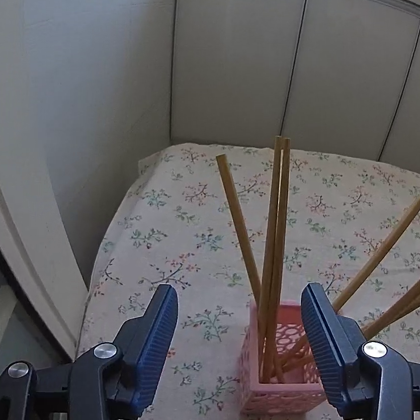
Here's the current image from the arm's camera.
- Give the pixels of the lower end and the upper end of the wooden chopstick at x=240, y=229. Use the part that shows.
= x=261, y=305 and x=220, y=154
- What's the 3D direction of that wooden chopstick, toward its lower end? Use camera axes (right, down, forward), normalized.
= [0.27, 0.95, 0.14]
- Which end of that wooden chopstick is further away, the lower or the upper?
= lower
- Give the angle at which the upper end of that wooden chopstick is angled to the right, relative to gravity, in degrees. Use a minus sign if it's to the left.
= -28
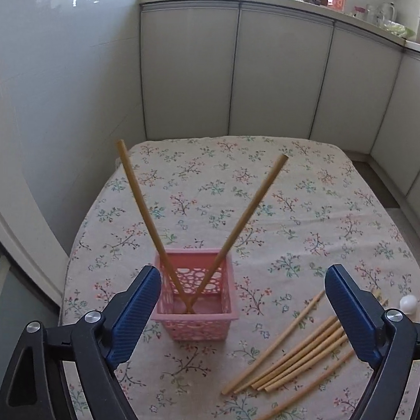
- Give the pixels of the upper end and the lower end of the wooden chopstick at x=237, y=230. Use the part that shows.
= x=285, y=154 and x=189, y=304
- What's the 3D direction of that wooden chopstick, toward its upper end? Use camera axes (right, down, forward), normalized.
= [0.49, -0.83, -0.26]
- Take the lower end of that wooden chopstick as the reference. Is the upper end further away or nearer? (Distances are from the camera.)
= nearer
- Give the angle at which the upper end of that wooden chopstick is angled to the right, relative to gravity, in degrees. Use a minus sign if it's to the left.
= 28
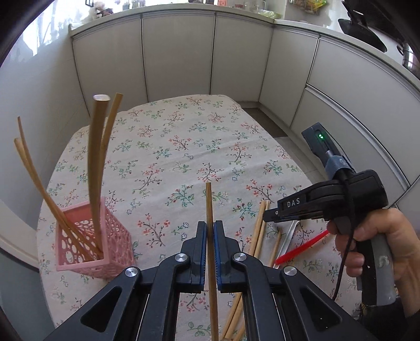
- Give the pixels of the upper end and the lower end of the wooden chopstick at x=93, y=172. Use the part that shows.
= x=102, y=94 and x=102, y=250
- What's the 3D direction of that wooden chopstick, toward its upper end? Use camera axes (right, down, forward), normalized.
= [0.50, -0.68, -0.54]
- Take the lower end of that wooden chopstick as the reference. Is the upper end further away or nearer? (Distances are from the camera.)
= nearer
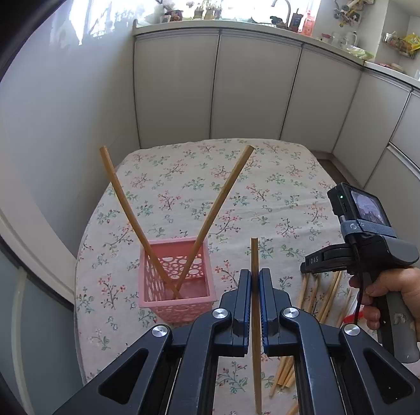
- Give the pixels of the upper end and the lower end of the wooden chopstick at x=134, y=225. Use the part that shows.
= x=102, y=146 and x=179, y=298
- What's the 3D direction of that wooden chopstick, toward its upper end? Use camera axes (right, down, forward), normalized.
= [-0.36, -0.89, -0.28]
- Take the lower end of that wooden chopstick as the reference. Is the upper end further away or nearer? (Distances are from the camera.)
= nearer
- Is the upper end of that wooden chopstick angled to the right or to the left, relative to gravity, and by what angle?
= 6° left
